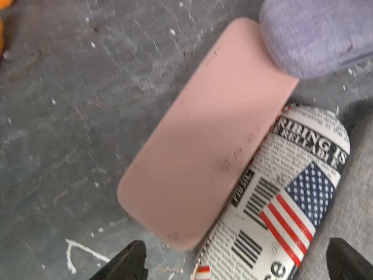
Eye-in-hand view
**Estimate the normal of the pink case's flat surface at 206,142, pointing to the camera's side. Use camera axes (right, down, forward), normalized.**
[-0.23, -0.10, -0.97]

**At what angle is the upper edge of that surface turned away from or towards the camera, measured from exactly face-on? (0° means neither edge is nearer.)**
Away from the camera by 5 degrees.

